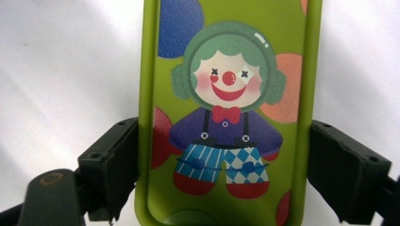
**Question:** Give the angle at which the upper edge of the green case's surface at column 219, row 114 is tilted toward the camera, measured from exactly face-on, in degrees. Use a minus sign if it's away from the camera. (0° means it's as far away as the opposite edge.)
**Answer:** 3

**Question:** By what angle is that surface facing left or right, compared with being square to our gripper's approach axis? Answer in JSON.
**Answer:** {"direction": "left", "degrees": 2}

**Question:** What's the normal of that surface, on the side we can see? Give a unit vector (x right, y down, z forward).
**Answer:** x=-0.02, y=0.04, z=-1.00

